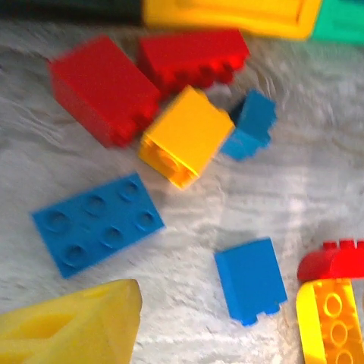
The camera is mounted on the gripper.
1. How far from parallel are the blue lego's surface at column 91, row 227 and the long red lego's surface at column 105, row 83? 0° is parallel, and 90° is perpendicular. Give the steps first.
Normal (right, down, forward): [0.23, -0.28, -0.93]
Other normal: [0.25, -0.24, -0.94]
Result: 2 degrees
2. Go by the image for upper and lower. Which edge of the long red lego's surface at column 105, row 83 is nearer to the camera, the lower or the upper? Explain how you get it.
Normal (right, down, forward): [0.25, -0.24, -0.94]
Result: the lower edge
